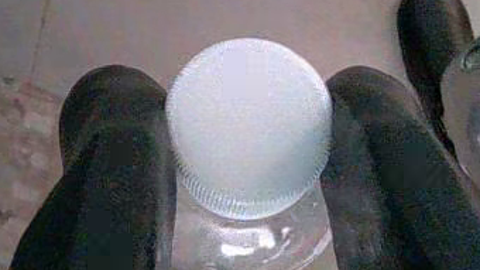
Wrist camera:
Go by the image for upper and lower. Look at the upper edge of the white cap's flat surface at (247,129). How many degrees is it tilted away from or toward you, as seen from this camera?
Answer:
Away by 4 degrees.
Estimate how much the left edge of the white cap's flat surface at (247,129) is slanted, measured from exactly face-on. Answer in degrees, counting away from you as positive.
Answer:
-5
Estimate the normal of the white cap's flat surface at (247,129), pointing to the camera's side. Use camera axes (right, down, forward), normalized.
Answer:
[0.08, -0.05, -1.00]
